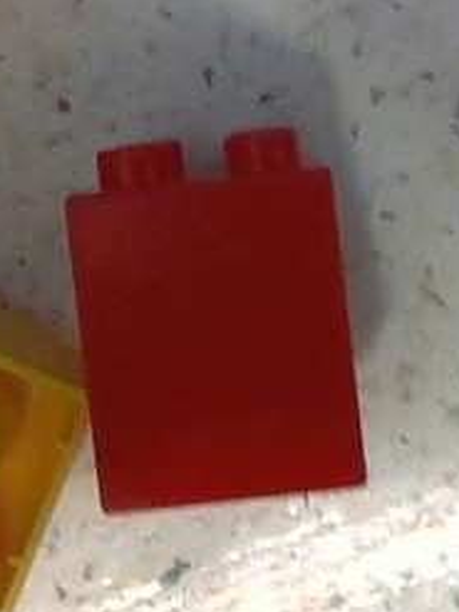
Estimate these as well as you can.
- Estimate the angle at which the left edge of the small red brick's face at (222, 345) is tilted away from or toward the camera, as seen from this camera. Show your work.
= Normal (right, down, forward): x=-0.03, y=0.20, z=-0.98
Result: 2° away from the camera
